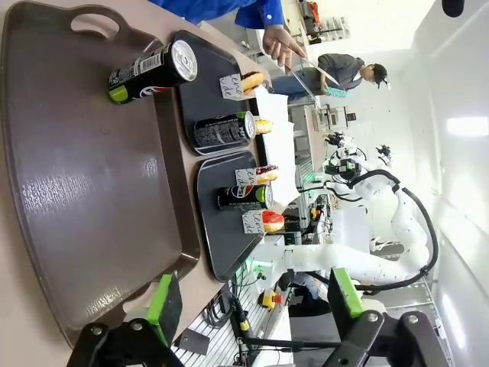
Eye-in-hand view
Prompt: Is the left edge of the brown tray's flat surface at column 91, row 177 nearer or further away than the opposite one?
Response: Nearer

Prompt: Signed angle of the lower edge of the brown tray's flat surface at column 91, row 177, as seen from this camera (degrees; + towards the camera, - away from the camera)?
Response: 8

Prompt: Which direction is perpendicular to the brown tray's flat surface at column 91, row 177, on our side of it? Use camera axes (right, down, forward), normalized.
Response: x=0.92, y=-0.09, z=-0.39

